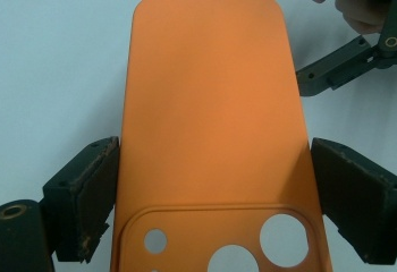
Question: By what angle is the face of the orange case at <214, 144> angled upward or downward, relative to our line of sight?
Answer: 20° up

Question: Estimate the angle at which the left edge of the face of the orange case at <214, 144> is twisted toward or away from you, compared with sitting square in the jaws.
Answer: 1° toward

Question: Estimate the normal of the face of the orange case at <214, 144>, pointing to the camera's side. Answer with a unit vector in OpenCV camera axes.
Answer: (0.04, -0.38, -0.93)

